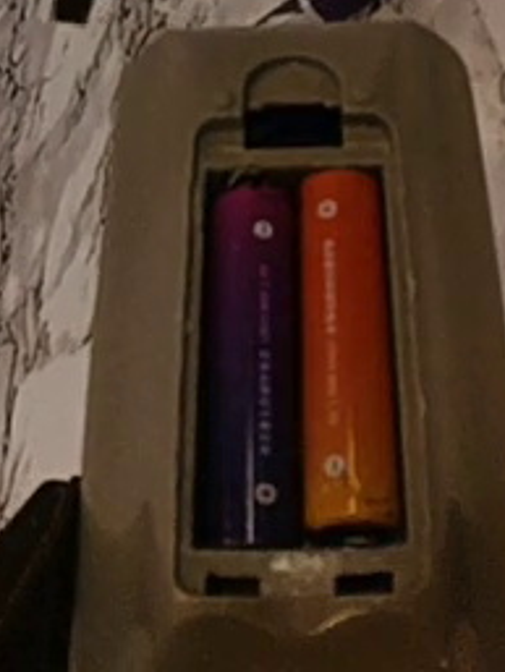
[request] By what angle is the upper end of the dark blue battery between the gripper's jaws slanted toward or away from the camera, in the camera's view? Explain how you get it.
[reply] Ends: upper (252, 186); lower (248, 548)
Axis, lower to upper (right, down, forward): (0.01, -0.94, 0.35)
Result: 19° away from the camera
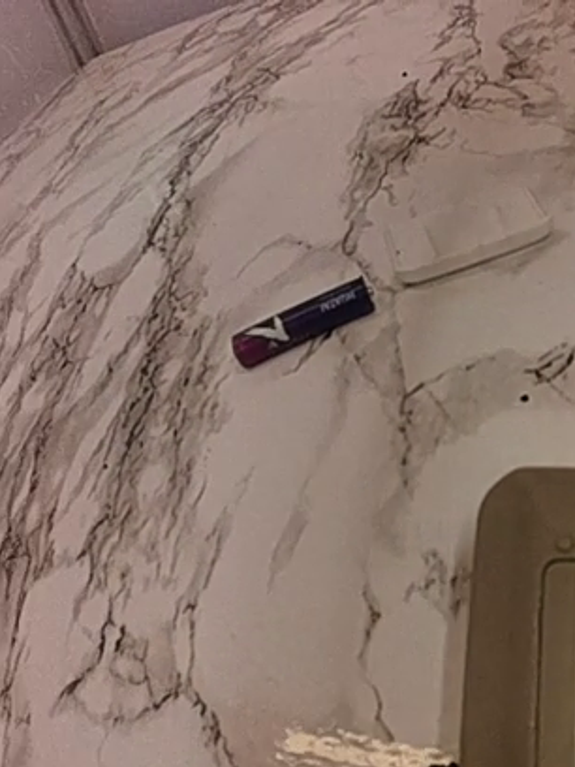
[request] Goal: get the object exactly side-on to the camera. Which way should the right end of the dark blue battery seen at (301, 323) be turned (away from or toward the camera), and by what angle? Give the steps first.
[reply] Ends: right (369, 292); left (235, 356)
Axis, left to right (right, down, forward): (0.89, -0.41, -0.19)
Result: Turn it 8° away from the camera
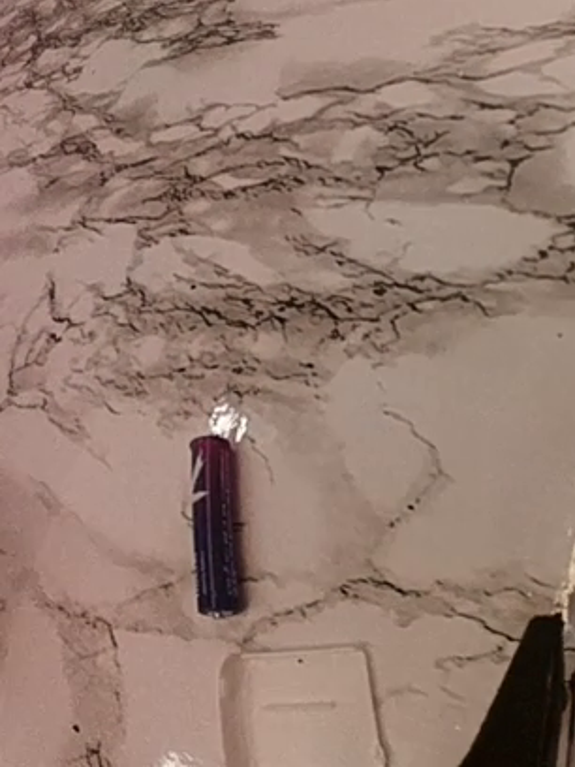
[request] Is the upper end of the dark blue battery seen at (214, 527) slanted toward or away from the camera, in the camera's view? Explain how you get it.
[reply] Ends: upper (212, 436); lower (222, 617)
Axis, lower to upper (right, down, forward): (-0.02, -0.90, 0.44)
Result: Away from the camera
